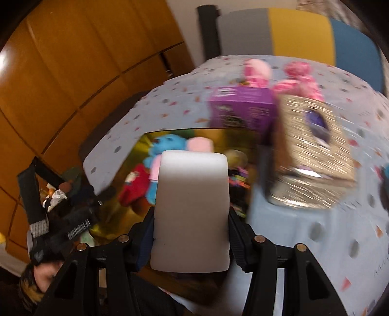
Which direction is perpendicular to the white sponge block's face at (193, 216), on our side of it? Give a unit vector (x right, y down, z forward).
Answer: x=0.07, y=-0.46, z=-0.89
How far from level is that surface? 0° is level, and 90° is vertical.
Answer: 27 deg
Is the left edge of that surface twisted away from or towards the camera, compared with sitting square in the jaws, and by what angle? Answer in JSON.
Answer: {"direction": "towards", "degrees": 3}
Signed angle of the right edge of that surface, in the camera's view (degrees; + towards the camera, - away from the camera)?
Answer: -4
